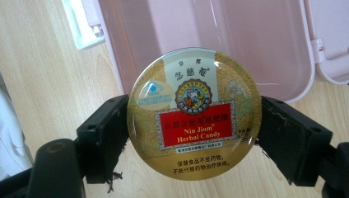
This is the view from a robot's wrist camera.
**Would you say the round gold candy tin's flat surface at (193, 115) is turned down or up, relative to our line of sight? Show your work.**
Normal (right, down, forward): (0.05, 0.18, -0.98)
Result: Down.

